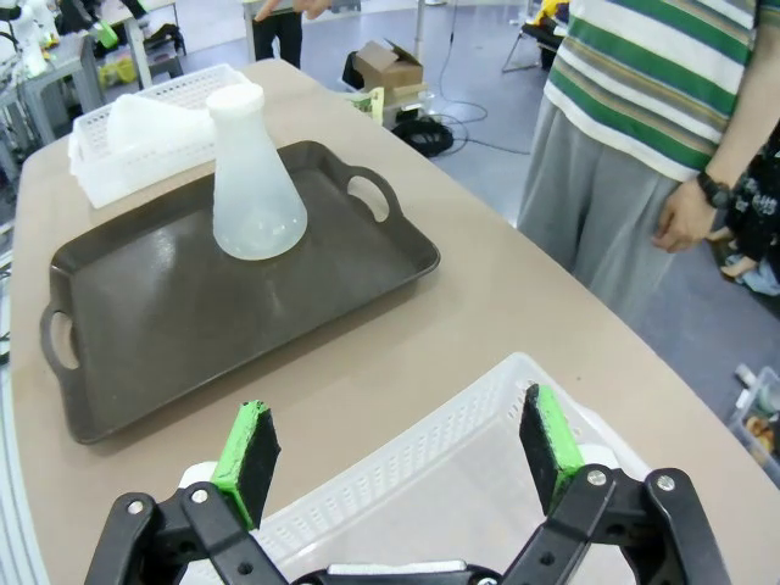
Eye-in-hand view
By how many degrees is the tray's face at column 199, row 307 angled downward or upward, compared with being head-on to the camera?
Upward by 41 deg

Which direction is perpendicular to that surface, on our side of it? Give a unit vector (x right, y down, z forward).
[0.02, -0.64, -0.76]

